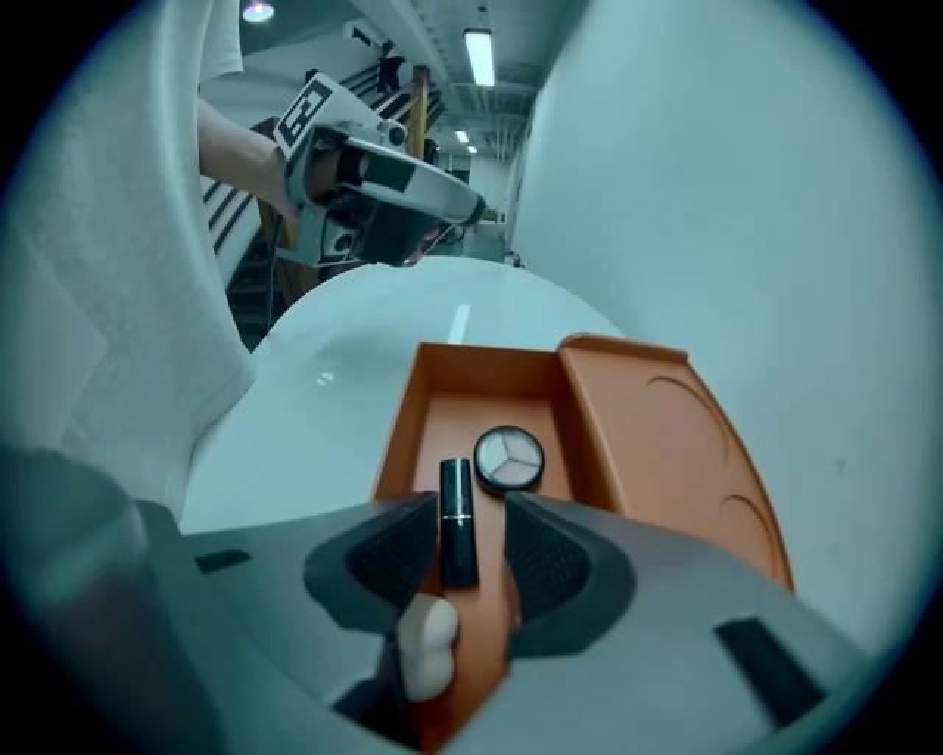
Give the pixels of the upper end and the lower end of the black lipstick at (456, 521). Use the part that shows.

(454, 459) and (458, 589)

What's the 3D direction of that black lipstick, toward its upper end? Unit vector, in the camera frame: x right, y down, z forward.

x=-0.05, y=-0.76, z=0.64

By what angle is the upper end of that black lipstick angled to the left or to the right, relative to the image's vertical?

left by 2°

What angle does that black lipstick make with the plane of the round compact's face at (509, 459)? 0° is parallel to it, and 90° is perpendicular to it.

1°

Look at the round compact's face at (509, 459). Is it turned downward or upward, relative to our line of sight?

up

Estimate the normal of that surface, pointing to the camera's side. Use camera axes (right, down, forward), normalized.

x=0.04, y=-0.66, z=-0.75

